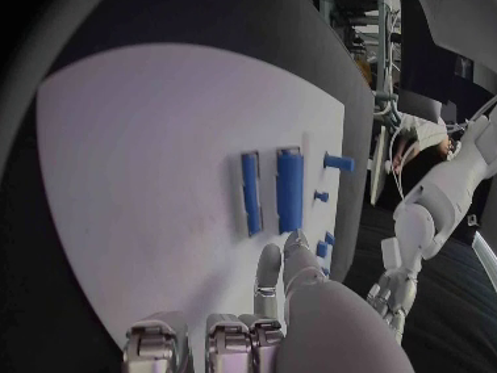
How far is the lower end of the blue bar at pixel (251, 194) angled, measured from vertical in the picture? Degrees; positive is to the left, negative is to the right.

-5

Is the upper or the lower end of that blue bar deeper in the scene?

the lower end

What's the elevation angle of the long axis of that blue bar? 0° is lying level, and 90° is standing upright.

2°

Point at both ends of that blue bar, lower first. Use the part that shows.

(255, 234) and (248, 153)

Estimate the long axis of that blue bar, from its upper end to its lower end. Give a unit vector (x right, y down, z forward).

(0.12, 0.98, 0.16)

